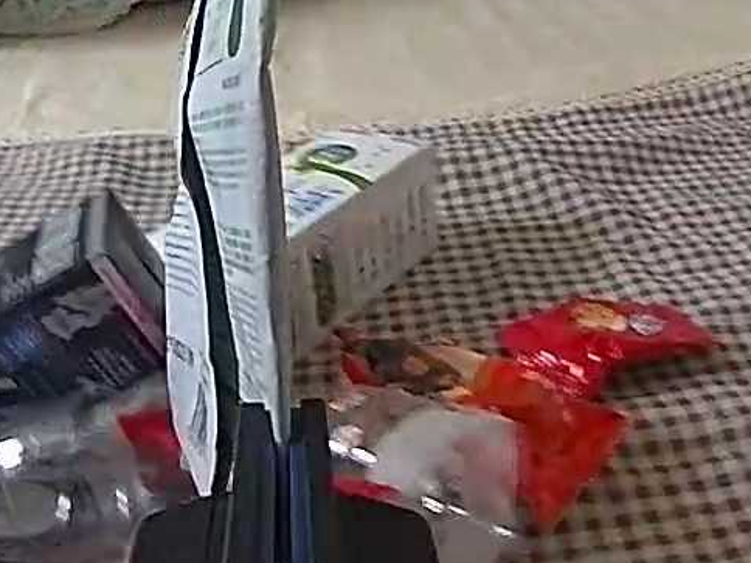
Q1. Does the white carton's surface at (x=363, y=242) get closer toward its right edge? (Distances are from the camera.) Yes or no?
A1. No

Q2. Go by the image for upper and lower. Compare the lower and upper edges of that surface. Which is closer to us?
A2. Upper

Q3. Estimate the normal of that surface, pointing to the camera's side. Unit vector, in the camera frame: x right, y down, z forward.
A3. x=0.83, y=0.18, z=-0.52

